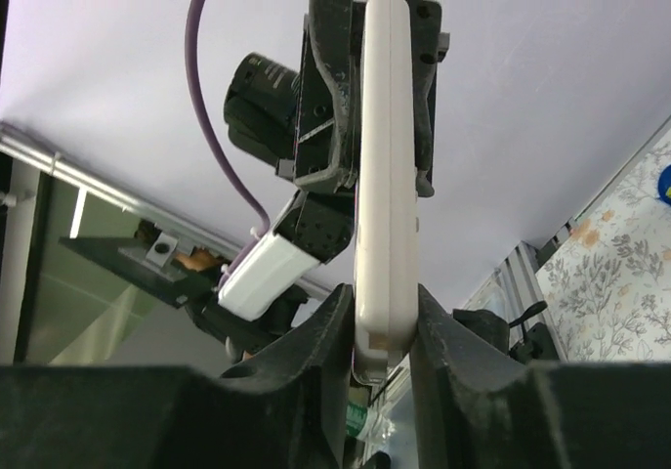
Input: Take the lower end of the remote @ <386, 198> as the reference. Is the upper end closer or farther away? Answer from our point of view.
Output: Farther away
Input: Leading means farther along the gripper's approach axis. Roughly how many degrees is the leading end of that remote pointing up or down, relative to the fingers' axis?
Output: Up by 15 deg
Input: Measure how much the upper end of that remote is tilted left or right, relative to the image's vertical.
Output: 0 deg
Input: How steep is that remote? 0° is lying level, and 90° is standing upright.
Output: 20 deg
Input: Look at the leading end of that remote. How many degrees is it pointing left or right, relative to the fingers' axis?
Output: Right by 1 deg
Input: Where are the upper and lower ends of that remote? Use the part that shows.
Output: <388, 0> and <385, 380>
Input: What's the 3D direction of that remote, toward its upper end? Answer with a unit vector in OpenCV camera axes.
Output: (0.06, -0.90, 0.43)
